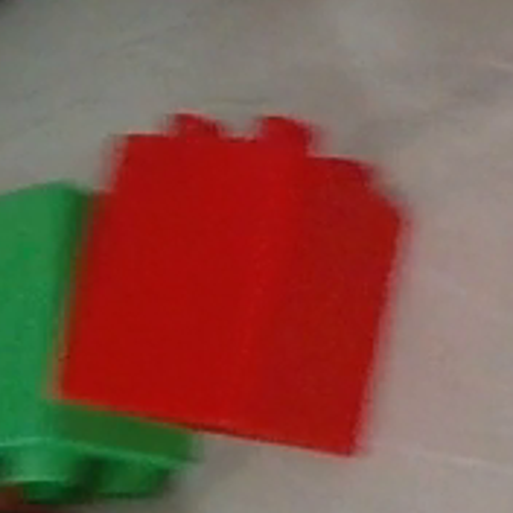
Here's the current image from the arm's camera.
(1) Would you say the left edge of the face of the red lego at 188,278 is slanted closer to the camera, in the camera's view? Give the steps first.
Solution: Normal (right, down, forward): [-0.57, -0.28, -0.77]
Result: Nope
